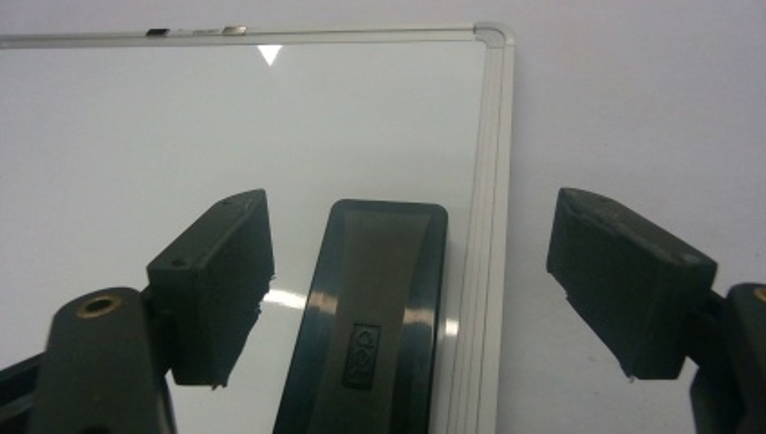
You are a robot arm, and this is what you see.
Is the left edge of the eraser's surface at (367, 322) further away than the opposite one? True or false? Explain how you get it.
Normal (right, down, forward): x=-0.12, y=-0.50, z=-0.86
Result: True
